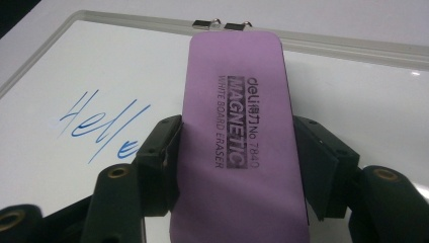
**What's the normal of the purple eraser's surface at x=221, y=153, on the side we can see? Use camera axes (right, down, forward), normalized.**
[-0.12, -0.37, -0.92]

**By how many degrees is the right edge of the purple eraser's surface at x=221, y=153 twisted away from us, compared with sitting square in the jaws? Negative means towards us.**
-7

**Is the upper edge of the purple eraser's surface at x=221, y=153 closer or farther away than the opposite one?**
Farther away.

